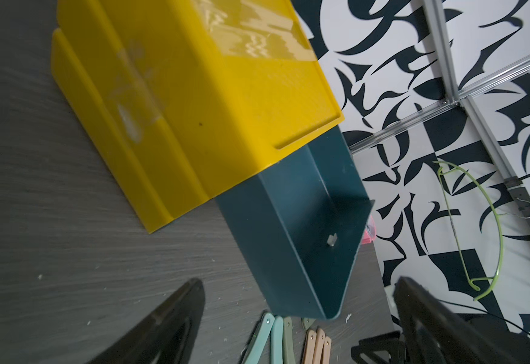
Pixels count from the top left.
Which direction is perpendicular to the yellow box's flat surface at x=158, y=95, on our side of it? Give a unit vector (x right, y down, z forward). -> x=-0.58, y=0.38, z=-0.72
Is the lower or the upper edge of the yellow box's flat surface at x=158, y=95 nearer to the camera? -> The upper edge.
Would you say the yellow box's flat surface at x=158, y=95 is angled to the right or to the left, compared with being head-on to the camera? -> To the left.
